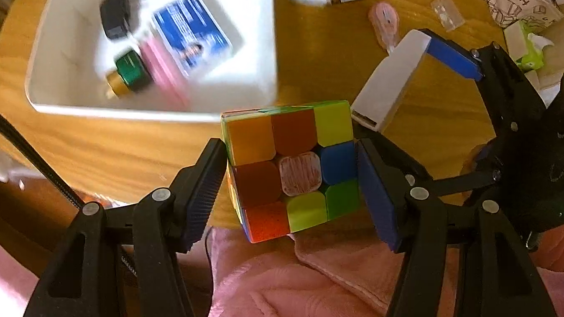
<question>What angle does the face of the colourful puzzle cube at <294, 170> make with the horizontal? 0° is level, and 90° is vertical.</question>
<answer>12 degrees</answer>
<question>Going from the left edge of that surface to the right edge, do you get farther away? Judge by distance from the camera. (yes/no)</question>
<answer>Yes</answer>
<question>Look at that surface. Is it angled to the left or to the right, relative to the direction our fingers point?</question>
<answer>To the right</answer>
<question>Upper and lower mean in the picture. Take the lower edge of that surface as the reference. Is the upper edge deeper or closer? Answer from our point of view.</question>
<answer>Closer</answer>
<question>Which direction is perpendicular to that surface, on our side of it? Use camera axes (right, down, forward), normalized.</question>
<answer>x=0.29, y=0.22, z=-0.93</answer>
